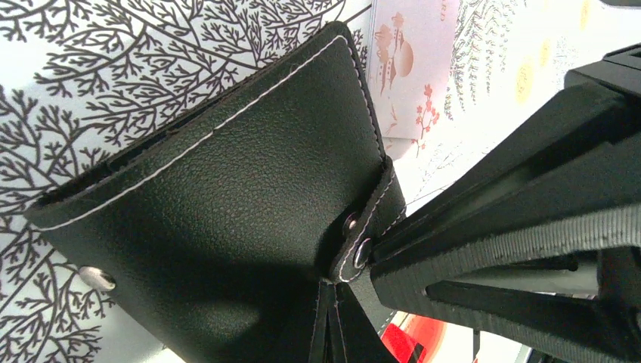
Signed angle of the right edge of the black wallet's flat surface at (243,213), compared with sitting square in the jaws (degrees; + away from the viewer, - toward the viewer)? 42
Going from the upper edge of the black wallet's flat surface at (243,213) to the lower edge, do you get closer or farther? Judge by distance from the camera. Farther
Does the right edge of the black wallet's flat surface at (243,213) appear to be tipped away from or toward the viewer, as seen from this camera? Away
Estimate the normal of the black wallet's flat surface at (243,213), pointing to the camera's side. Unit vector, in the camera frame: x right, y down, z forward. [0.65, 0.19, -0.73]
